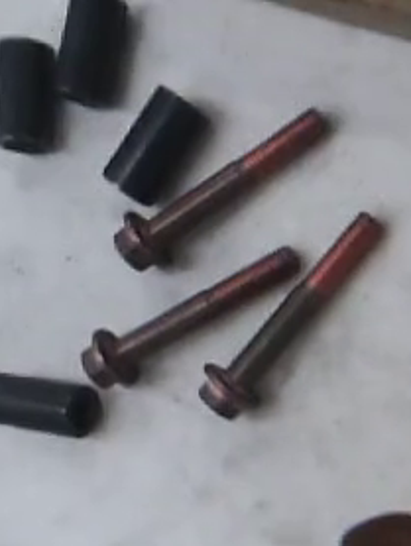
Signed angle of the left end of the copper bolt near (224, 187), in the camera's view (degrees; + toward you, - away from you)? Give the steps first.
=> Ends: left (123, 256); right (326, 117)
Axis, right to left (right, down, forward): (-0.80, 0.54, 0.27)
Result: -12
